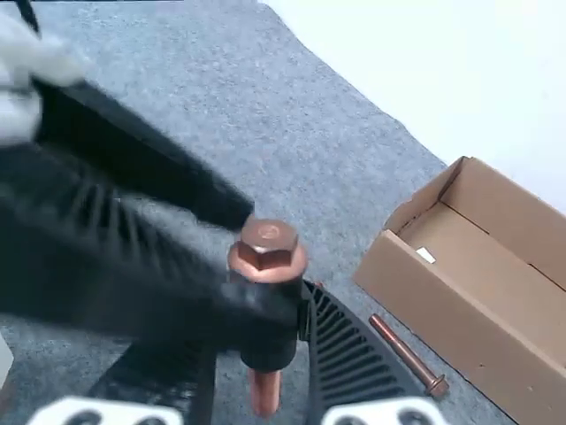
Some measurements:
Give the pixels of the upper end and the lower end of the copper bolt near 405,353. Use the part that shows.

371,316 and 443,395

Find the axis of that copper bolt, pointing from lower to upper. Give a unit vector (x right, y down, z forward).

(-0.59, -0.63, 0.51)

